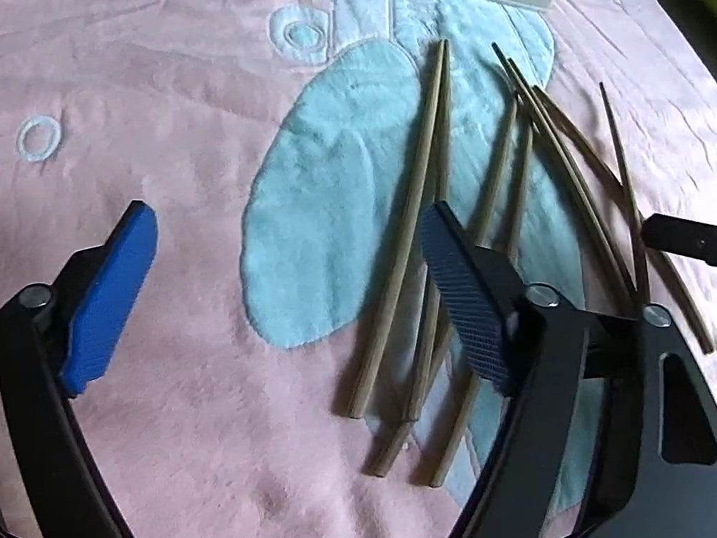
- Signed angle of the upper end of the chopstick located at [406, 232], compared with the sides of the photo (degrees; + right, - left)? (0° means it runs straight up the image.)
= 13
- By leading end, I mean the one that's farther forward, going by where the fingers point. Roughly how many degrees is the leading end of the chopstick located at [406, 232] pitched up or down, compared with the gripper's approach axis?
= Up by 31°
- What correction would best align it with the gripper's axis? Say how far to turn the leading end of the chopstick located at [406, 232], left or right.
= Turn it left by 23°
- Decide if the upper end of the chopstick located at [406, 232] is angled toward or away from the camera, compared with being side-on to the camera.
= Away from the camera
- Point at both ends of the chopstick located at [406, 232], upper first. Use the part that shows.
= [440, 41] and [353, 417]
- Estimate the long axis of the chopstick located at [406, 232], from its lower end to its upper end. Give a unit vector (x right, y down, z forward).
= [0.25, -0.89, 0.38]
